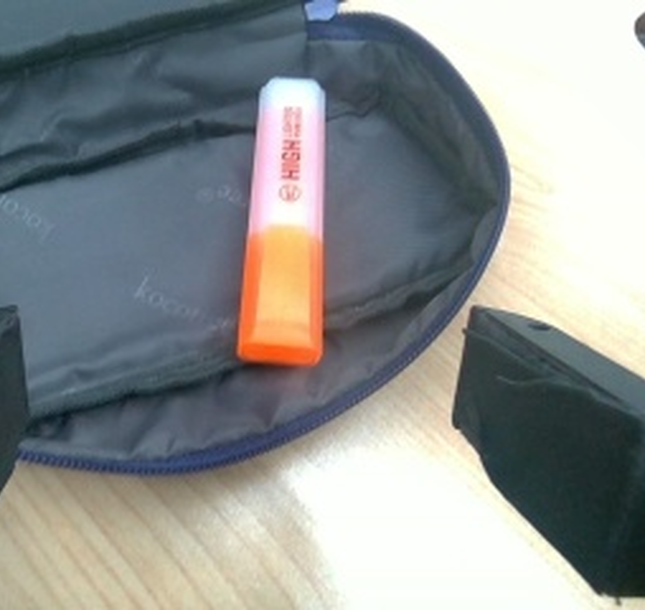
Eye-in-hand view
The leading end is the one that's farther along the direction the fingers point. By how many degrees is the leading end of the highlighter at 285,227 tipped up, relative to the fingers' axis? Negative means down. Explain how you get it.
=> Ends: upper 294,79; lower 276,364
Axis, lower to upper (right, down, forward): [0.02, -0.85, 0.52]
Fingers: [-0.22, -0.31, 0.92]
Result: 42
